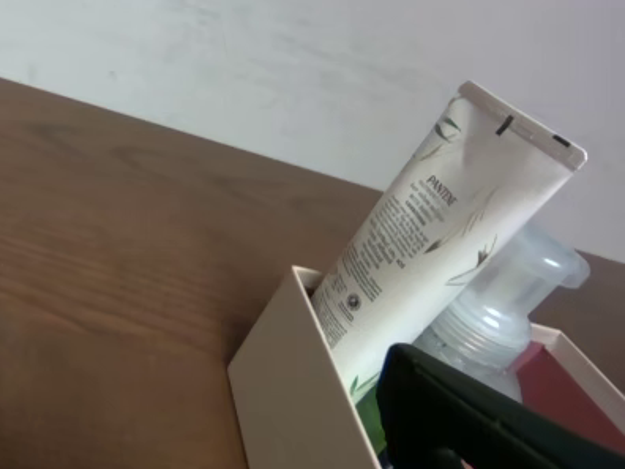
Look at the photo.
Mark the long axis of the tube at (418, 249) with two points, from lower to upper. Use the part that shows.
(318, 371) and (532, 109)
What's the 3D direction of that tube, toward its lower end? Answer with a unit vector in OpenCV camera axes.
[-0.54, 0.79, 0.28]
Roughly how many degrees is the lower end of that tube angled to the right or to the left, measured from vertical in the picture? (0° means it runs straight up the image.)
39 degrees to the left.
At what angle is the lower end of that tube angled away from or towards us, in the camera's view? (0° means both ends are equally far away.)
13 degrees away from us.
